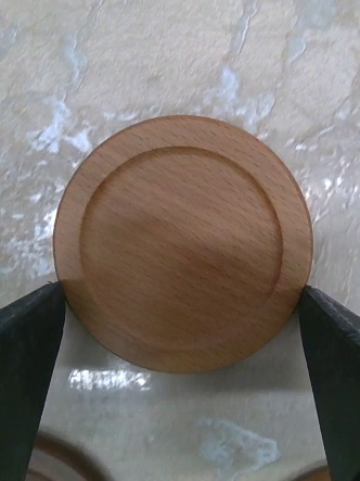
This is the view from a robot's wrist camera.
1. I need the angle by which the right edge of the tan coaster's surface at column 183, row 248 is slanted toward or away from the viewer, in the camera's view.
Toward by 4 degrees.
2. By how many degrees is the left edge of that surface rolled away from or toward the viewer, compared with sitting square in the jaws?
Away by 2 degrees.
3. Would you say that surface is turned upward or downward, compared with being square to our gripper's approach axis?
Up.
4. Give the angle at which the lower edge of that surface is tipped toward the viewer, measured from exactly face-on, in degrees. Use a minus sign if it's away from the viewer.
-8
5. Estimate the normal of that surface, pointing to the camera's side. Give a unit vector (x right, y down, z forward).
(-0.08, 0.12, -0.99)
